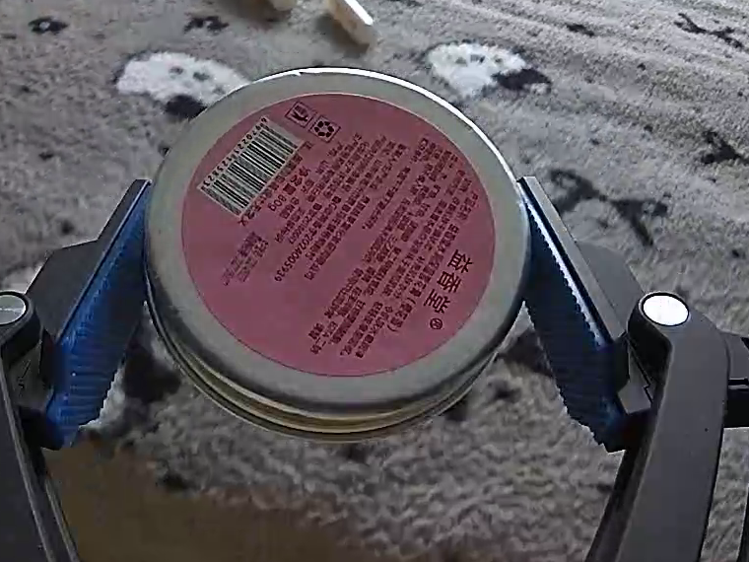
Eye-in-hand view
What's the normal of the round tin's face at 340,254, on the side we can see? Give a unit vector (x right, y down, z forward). (0.17, -0.26, -0.95)
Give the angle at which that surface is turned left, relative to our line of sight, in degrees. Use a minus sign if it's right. -7
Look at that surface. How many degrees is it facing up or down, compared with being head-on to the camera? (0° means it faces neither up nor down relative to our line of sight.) 18 deg up
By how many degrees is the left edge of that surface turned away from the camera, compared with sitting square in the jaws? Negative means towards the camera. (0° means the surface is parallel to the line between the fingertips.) -6
